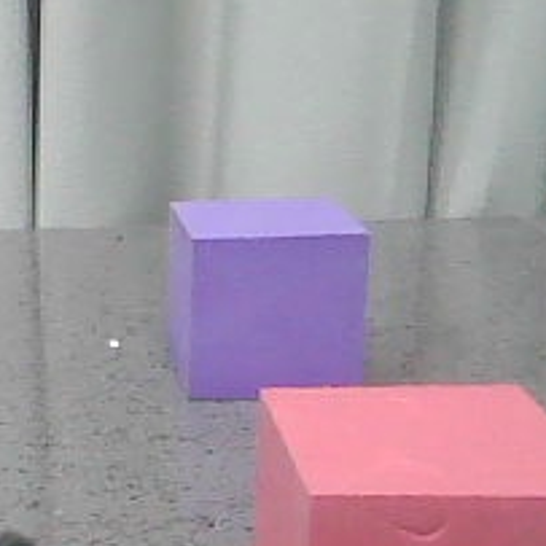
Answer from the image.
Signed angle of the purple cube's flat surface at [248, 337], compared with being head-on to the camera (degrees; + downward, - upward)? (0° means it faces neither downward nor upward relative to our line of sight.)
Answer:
21
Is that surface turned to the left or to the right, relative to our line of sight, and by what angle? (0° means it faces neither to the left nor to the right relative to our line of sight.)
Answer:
Right by 2 degrees.
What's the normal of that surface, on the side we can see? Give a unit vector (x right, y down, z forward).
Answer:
[0.05, 0.31, -0.95]
